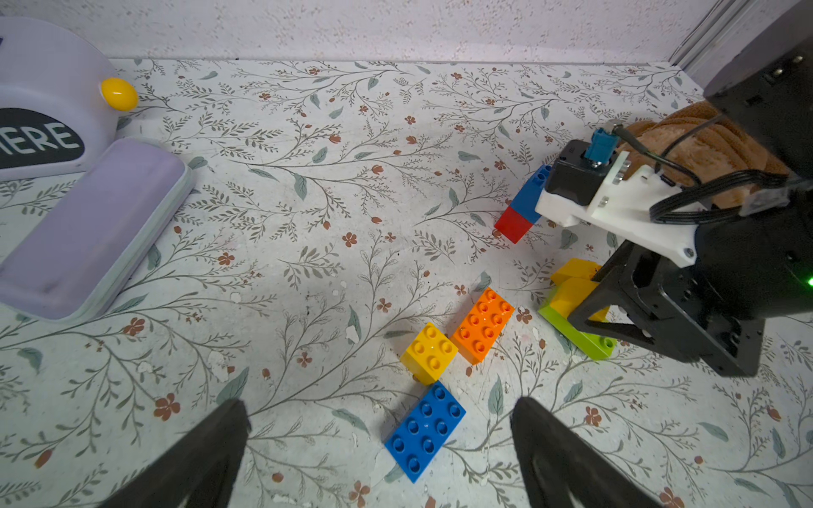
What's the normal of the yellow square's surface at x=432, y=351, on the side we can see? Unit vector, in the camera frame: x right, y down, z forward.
(0.13, -0.41, -0.90)
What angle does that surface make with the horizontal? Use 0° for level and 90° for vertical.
5°.
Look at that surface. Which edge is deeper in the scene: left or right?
Right.
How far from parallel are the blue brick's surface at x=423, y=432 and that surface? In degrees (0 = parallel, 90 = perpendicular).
6°.
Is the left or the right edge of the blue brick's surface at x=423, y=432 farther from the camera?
Right.
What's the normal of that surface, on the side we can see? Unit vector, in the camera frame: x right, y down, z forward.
(0.12, -0.50, -0.86)
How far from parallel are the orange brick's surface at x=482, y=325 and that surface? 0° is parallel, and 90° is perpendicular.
4°.
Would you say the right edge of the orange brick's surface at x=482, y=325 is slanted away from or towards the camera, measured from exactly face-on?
Away.
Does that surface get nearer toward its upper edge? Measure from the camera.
No.
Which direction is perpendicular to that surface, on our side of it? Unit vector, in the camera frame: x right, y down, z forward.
(0.08, -0.45, -0.89)
